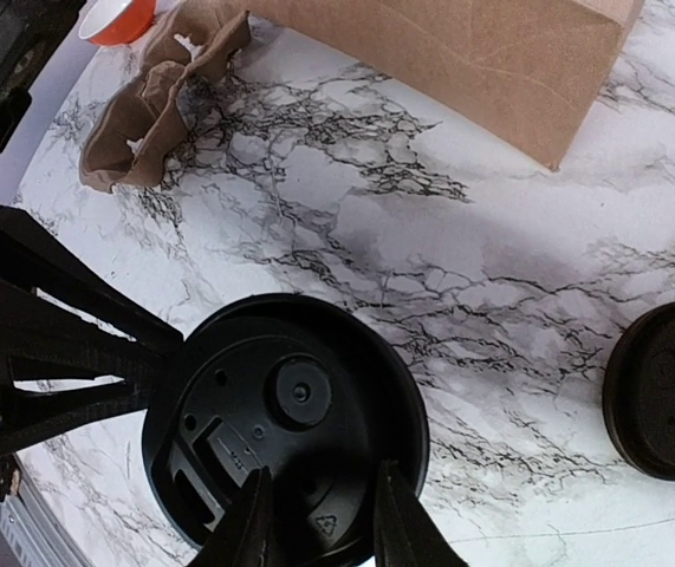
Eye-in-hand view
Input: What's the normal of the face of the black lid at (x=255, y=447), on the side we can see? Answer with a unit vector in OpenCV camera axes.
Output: (-0.30, -0.23, -0.93)
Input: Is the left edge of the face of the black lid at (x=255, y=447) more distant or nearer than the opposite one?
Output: More distant.
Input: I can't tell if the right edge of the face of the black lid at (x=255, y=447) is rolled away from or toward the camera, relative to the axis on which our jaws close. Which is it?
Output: Toward the camera.
